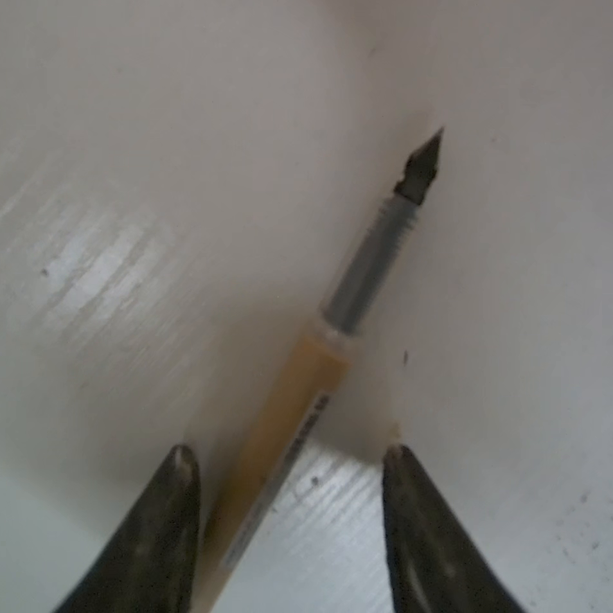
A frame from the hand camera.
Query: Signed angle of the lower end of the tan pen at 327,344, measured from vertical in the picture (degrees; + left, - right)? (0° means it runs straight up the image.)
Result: 28
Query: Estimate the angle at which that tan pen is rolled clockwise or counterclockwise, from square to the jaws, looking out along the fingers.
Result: 31° clockwise
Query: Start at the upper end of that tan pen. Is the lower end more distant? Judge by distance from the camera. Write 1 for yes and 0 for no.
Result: 1
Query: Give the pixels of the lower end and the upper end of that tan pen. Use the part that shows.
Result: 187,605 and 442,129
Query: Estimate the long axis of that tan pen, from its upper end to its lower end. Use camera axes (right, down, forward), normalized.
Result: [-0.49, 0.85, 0.19]
